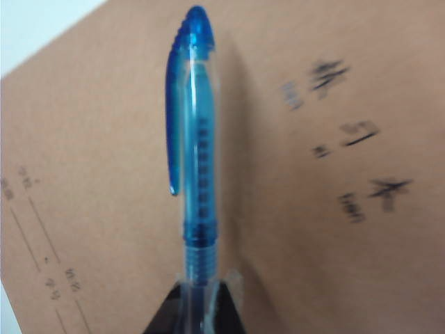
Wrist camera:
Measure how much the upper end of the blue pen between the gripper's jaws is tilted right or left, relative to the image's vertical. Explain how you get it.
Ends: upper [183, 6]; lower [207, 332]
Result: Left by 4 degrees
